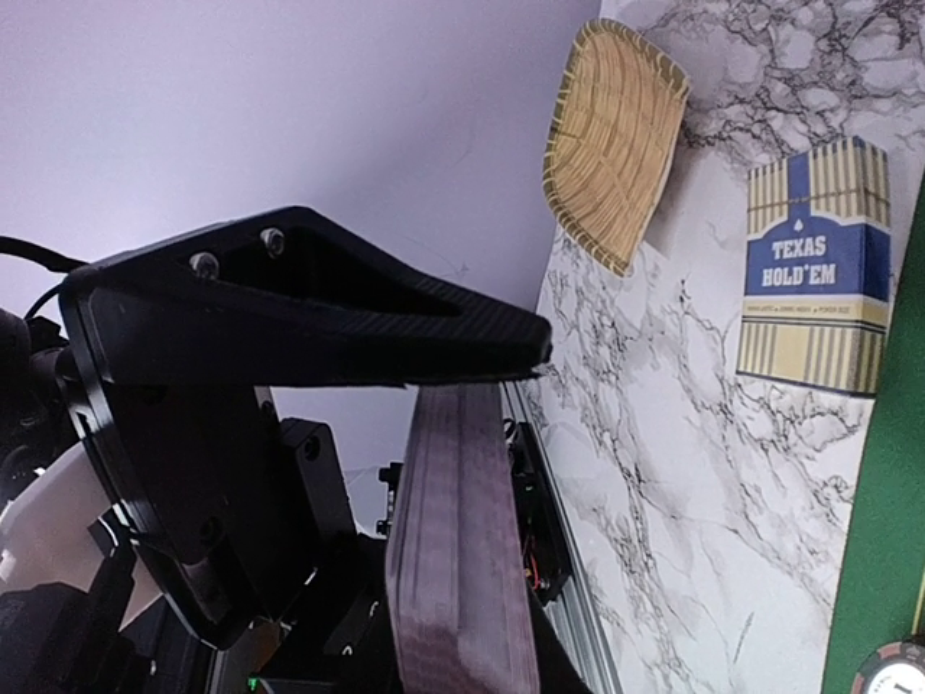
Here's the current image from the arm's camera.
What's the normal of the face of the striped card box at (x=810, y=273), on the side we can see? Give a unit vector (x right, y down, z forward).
(-0.98, -0.10, -0.17)
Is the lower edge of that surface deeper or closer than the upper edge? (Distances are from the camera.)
closer
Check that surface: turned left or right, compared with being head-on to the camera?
left
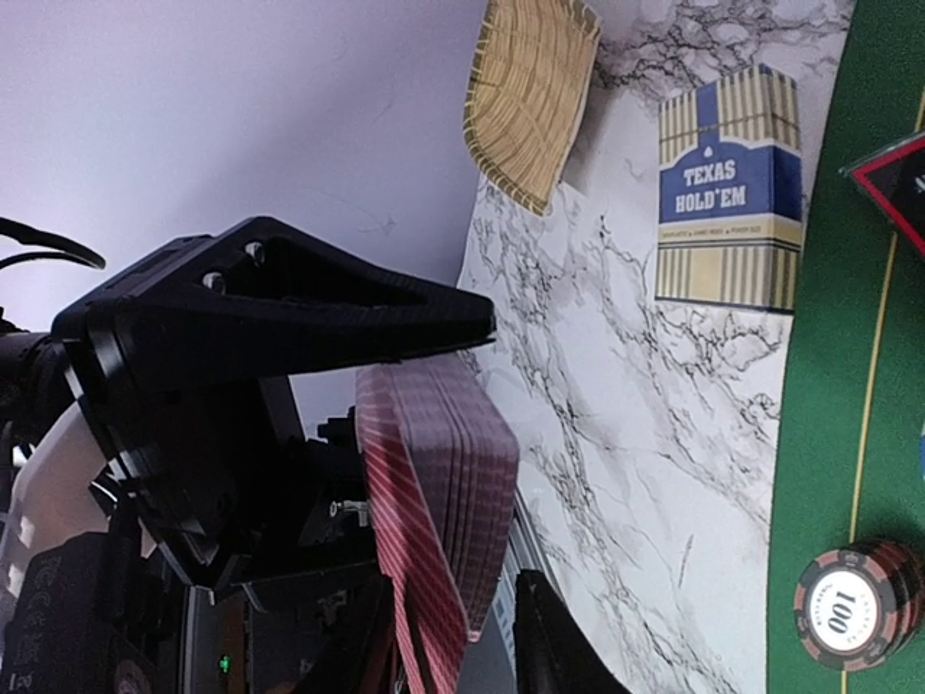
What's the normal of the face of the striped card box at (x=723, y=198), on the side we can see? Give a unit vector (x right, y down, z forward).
(-0.95, -0.02, -0.30)
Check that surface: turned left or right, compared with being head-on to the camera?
left
